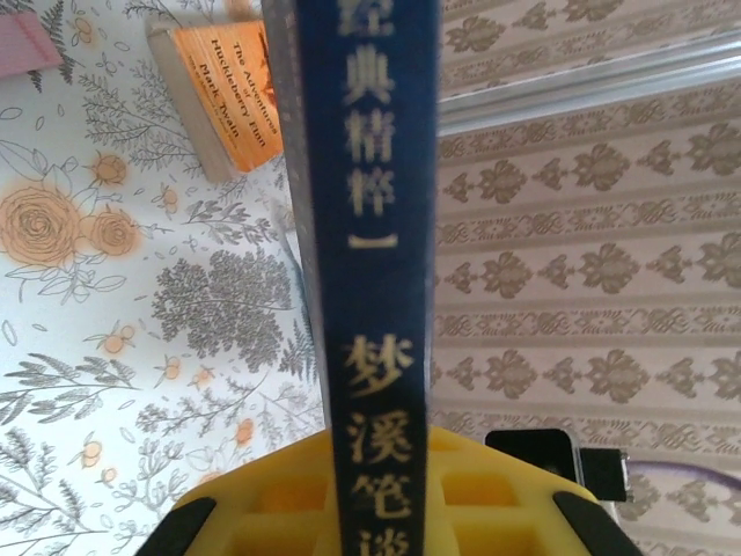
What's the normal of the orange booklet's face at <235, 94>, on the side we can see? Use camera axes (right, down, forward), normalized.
(0.87, -0.17, -0.47)

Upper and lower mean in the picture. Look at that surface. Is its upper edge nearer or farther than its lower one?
Farther

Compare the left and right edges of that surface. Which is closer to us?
The left edge

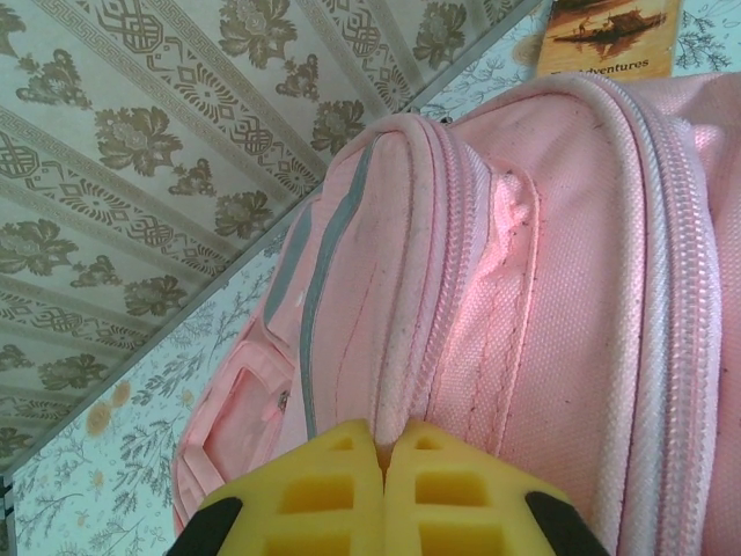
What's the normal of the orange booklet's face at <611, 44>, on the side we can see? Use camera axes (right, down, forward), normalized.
(-0.53, -0.36, -0.77)

